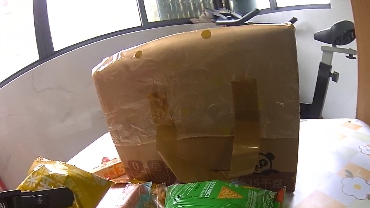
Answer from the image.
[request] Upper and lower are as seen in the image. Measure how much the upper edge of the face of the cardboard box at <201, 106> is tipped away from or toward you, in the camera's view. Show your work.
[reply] Normal (right, down, forward): [-0.39, 0.31, -0.87]
Result: 19° toward
